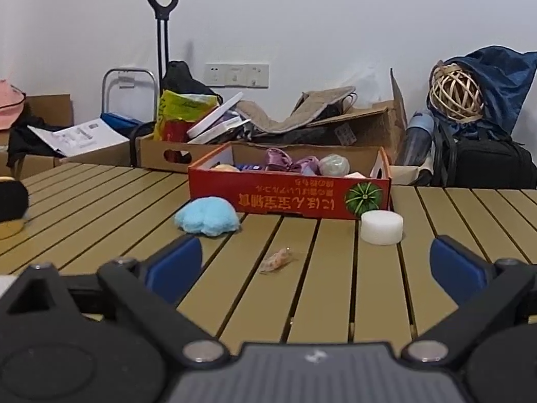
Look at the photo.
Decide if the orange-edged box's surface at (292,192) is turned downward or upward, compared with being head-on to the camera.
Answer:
down
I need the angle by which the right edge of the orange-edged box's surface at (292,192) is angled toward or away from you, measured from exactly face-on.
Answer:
toward by 10 degrees
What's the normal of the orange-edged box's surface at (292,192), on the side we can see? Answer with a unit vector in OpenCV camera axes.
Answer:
(-0.22, 0.39, -0.89)
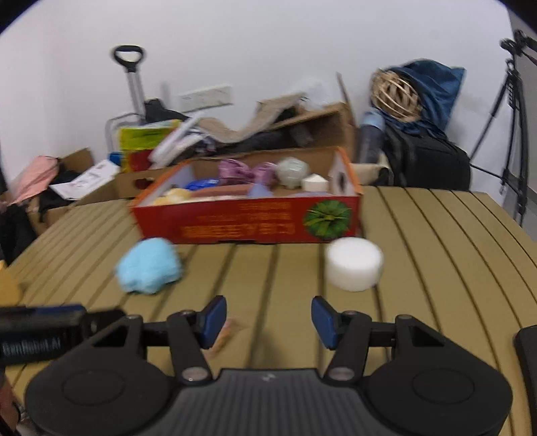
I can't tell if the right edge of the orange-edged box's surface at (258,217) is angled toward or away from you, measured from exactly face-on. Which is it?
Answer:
toward
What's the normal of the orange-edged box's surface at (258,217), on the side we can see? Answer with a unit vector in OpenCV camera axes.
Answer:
(-0.14, 0.54, -0.83)
